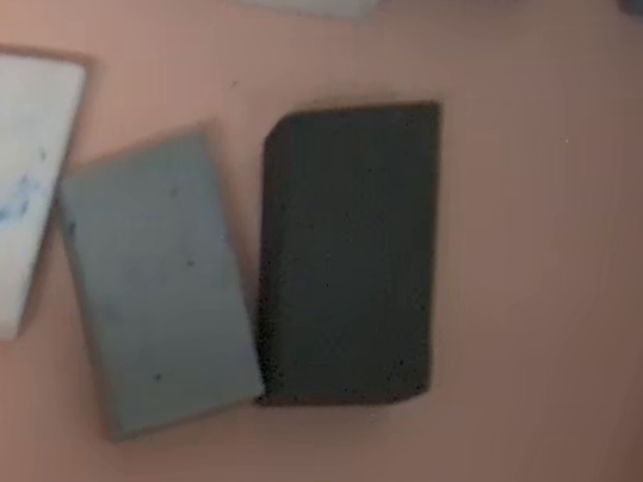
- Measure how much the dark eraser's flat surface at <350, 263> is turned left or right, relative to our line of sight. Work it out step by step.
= Normal (right, down, forward): (0.39, -0.30, -0.87)
Result: Right by 26°.
